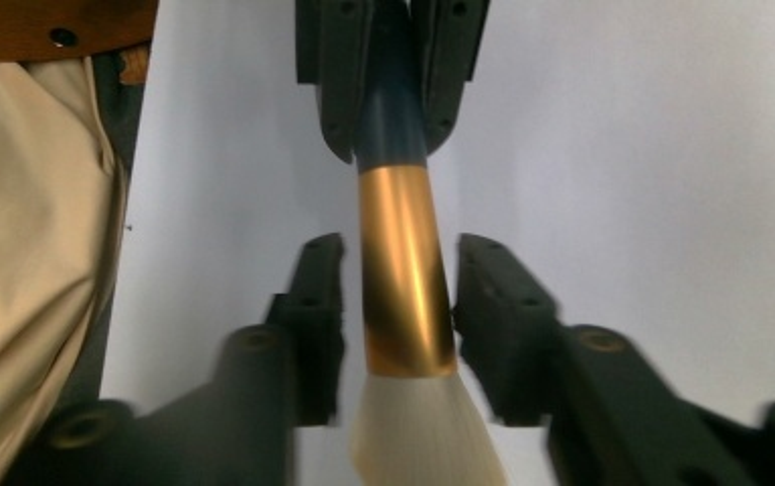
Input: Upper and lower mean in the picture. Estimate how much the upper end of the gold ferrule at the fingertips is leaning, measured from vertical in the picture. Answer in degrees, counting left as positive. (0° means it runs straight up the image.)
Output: 7
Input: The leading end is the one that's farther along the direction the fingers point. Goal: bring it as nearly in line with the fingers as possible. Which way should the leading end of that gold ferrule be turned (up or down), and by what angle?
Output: turn it down by 60°
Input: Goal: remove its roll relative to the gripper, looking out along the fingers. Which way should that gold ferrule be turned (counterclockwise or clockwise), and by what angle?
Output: turn it clockwise by 7°
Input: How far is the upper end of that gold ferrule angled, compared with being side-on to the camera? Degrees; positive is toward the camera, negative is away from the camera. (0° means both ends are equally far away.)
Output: -8
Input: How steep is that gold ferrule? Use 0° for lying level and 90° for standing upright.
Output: 6°
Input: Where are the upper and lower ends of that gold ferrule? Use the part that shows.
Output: (390,166) and (417,378)
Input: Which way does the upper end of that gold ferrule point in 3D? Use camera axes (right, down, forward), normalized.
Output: (-0.12, -0.97, 0.20)
